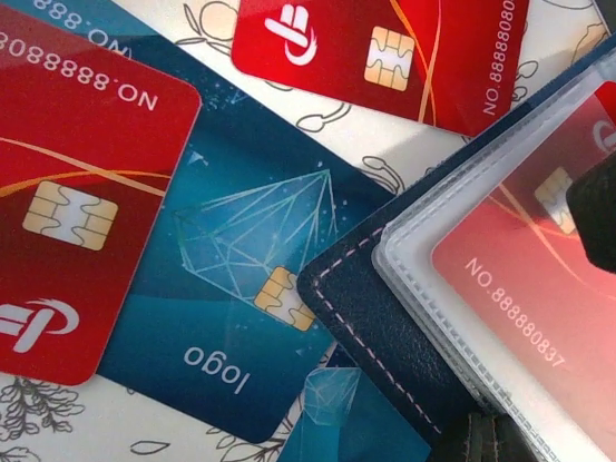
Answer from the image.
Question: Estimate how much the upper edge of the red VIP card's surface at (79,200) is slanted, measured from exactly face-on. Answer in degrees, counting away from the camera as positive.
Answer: 4

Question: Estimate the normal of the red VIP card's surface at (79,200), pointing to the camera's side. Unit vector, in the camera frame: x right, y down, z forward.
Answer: [0.02, -0.02, -1.00]

